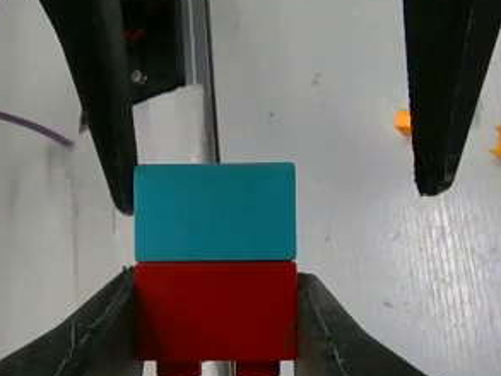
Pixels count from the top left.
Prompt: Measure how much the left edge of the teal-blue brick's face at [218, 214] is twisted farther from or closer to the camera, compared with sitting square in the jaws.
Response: 0°

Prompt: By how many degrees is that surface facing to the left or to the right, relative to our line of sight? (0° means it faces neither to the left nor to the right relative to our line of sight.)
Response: left by 2°

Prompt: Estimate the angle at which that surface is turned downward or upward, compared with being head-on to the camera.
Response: up by 3°

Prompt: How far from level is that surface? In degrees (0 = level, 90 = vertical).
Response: 36°

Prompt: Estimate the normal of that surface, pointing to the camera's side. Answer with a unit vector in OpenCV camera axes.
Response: x=0.01, y=-0.10, z=-1.00

